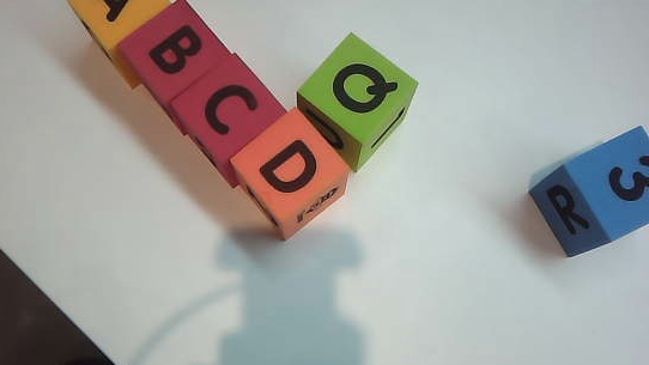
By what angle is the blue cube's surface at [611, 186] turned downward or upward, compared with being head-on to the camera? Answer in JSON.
{"direction": "up", "degrees": 19}
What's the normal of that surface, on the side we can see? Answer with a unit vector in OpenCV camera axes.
(0.04, -0.31, -0.95)
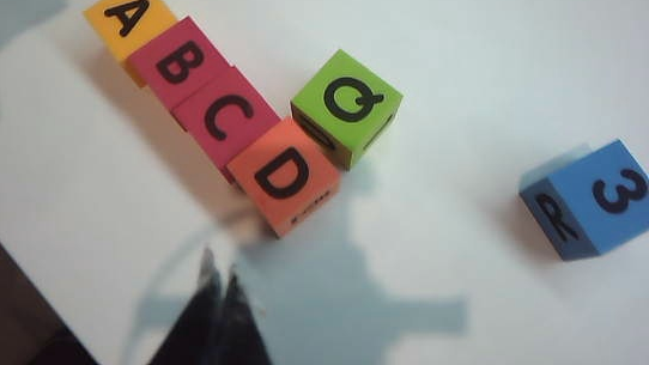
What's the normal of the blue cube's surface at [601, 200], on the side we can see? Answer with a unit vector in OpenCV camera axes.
(0.02, -0.20, -0.98)
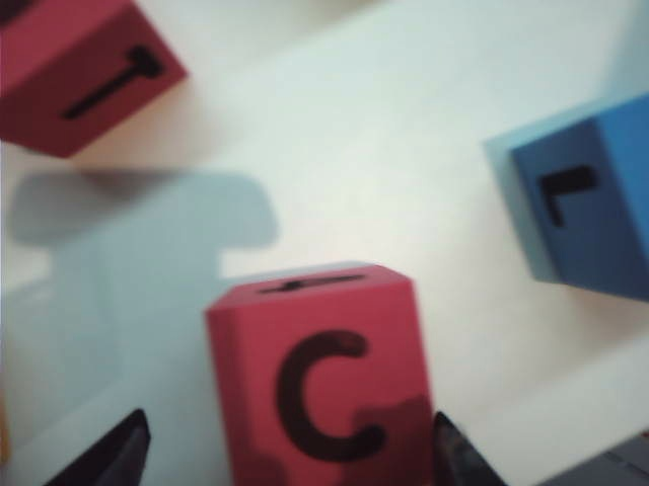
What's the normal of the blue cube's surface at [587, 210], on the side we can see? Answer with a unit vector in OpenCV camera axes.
(-0.93, 0.37, -0.01)
